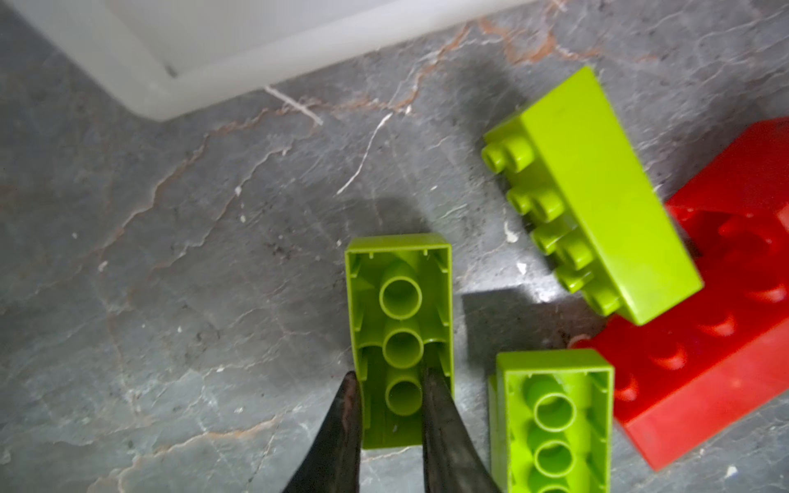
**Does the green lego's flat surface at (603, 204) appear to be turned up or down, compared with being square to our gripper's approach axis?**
up

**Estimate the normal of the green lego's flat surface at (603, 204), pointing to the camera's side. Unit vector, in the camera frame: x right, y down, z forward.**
(0.01, 0.18, -0.98)

